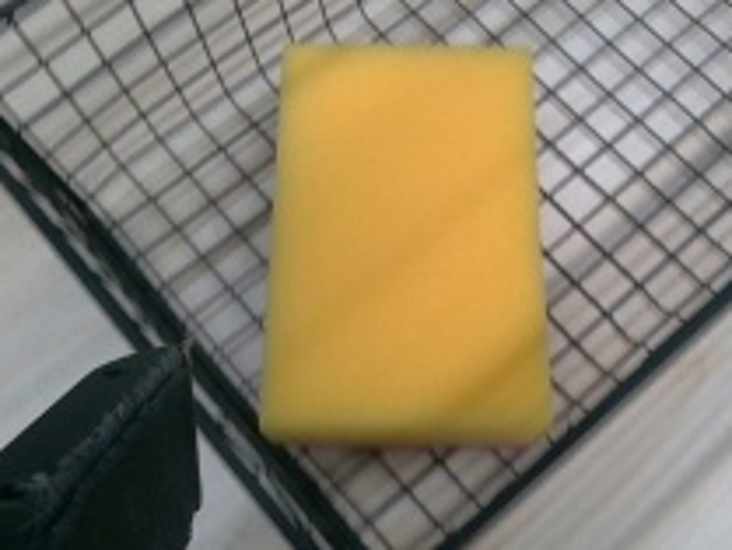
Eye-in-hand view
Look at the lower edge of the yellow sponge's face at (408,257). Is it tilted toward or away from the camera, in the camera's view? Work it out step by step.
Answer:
Normal (right, down, forward): [-0.06, -0.36, -0.93]
Result: toward
